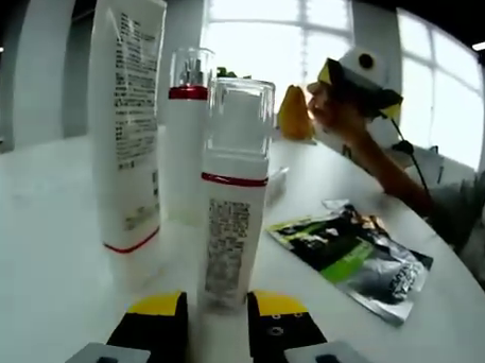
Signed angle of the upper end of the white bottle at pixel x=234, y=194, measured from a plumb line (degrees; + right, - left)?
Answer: -2
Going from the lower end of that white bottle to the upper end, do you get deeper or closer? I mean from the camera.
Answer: closer
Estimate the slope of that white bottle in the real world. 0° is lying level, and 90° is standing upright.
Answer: 86°
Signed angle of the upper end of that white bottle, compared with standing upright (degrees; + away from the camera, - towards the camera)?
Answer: 4
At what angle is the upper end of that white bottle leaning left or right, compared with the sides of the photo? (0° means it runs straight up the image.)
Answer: right by 4°
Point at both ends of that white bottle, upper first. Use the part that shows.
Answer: x=241, y=78 and x=224, y=310
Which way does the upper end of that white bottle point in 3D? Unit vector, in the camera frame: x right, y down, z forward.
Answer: [0.08, -0.97, -0.23]
